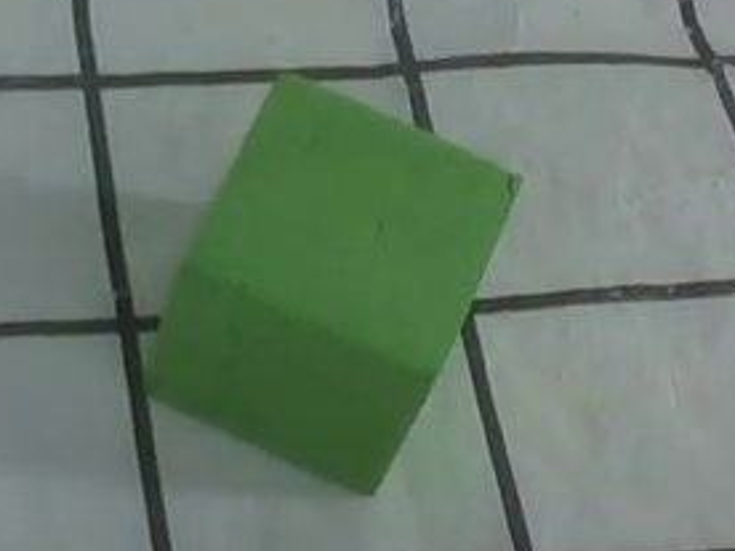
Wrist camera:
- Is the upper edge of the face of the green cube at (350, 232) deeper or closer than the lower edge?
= Deeper
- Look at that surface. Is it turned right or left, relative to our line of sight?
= Right
